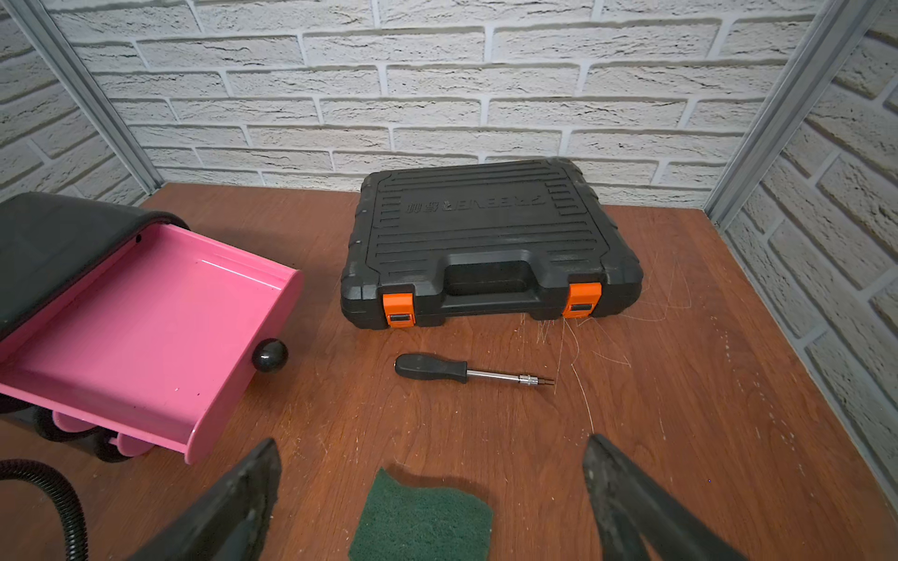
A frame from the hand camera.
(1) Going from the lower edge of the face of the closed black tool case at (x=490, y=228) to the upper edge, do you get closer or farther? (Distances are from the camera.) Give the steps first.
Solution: Normal (right, down, forward): (-0.01, -0.68, -0.74)
Result: Farther
